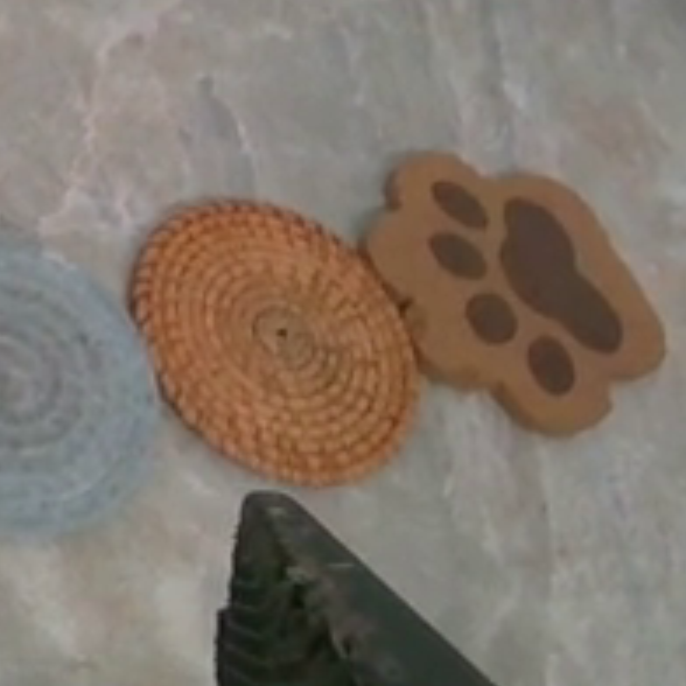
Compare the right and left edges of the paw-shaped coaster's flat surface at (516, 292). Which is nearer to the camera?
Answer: The left edge.
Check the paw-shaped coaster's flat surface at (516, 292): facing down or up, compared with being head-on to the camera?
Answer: Up.
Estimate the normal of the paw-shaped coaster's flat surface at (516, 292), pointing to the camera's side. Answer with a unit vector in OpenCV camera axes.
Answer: (0.52, -0.46, -0.72)
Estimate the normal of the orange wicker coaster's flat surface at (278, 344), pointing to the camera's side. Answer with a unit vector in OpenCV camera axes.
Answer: (0.52, -0.45, -0.73)
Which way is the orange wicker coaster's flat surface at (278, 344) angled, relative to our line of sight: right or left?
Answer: Right.
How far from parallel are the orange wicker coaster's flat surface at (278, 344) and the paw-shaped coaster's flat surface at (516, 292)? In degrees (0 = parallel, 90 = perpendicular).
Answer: 1 degree.
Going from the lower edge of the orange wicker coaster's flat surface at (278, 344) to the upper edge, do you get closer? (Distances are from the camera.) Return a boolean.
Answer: False
